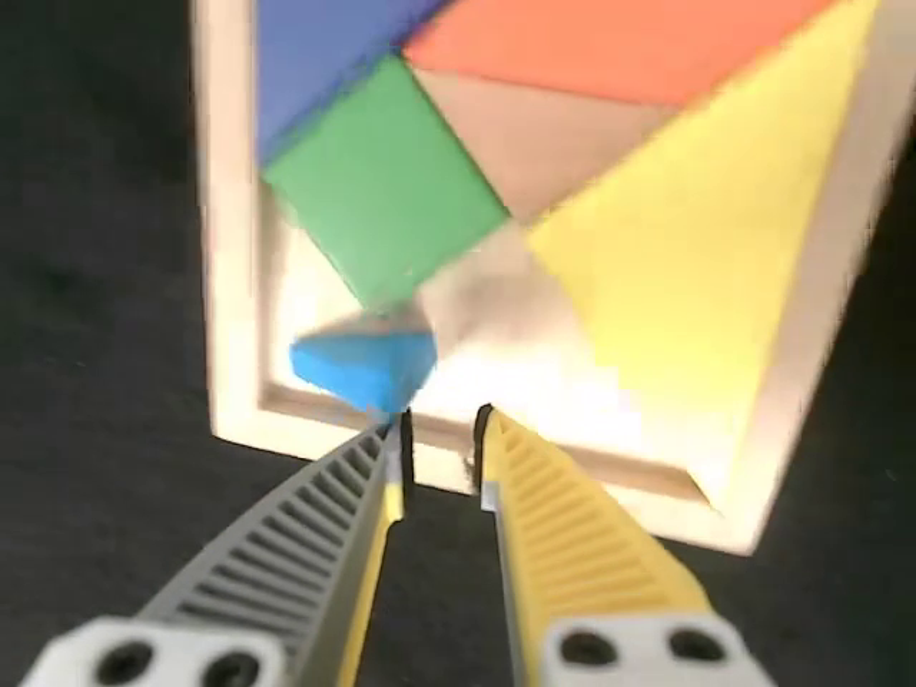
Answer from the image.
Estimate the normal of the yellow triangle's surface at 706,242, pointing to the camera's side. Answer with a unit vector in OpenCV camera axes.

x=-0.15, y=0.37, z=-0.92

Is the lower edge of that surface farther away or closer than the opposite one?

Farther away.

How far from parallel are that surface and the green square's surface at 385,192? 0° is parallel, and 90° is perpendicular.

1°.

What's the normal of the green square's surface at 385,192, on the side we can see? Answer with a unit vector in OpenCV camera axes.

x=-0.12, y=0.36, z=-0.93

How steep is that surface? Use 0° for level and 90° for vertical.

1°.

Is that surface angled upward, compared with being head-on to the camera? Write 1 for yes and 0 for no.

0

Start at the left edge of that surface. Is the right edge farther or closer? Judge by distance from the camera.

Closer.

